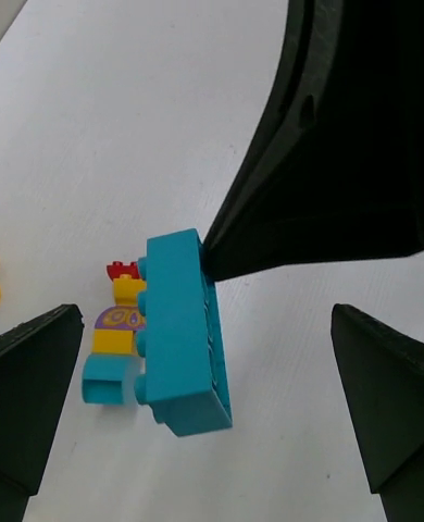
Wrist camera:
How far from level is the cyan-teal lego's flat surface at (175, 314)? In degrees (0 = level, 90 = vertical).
28 degrees.

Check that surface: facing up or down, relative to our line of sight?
Up.

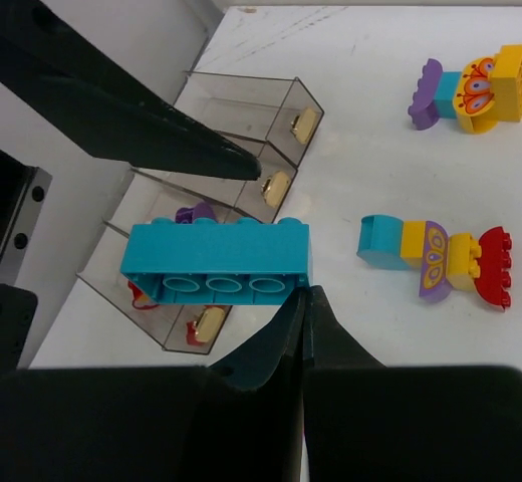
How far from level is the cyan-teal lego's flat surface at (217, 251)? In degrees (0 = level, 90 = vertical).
27 degrees.

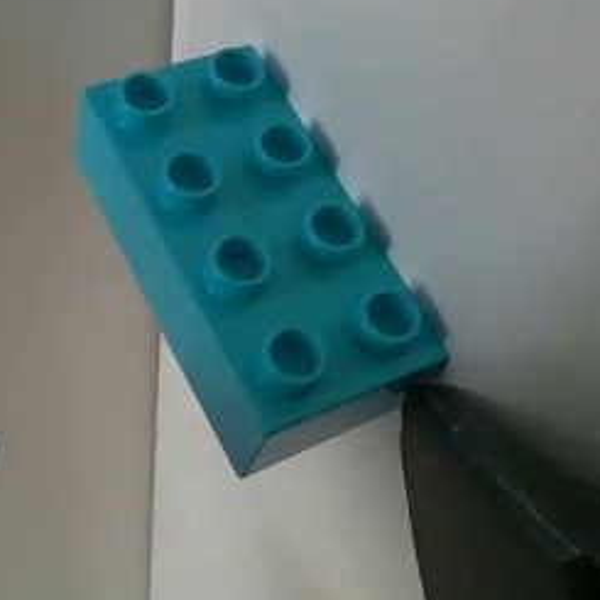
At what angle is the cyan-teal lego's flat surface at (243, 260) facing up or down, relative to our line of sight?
Up by 30 degrees.

